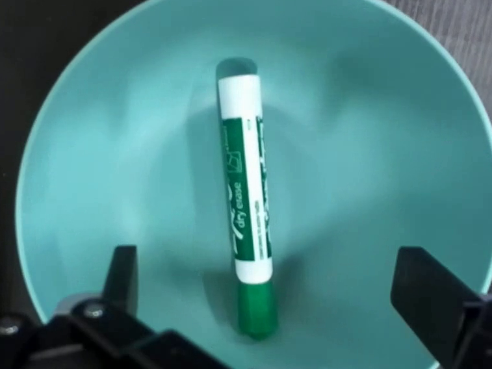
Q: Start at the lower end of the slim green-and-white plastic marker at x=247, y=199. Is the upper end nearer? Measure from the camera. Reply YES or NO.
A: YES
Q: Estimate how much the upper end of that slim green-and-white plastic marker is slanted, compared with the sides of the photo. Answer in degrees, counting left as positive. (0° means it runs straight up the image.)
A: 5
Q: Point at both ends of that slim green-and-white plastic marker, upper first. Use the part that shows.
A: x=236, y=58 and x=258, y=339
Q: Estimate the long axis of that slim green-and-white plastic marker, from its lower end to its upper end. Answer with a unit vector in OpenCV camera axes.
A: (-0.08, -0.98, -0.17)
